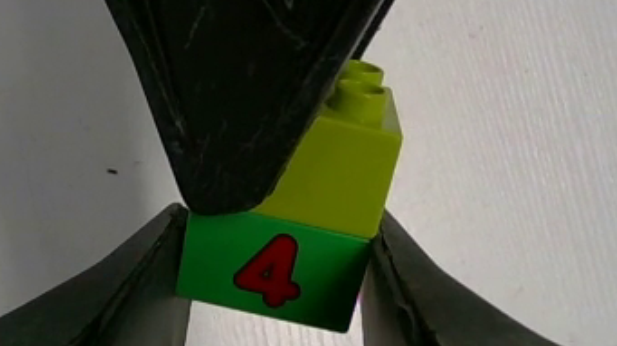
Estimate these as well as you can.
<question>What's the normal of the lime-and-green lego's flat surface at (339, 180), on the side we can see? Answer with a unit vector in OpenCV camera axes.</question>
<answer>x=-0.01, y=0.36, z=-0.93</answer>
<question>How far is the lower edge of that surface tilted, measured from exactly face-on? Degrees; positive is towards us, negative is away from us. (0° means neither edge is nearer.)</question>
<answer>-22</answer>
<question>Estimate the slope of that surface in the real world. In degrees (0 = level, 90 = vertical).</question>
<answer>30°</answer>
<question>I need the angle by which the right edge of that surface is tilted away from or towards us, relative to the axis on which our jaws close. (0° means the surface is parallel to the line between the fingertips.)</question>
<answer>1° towards us</answer>
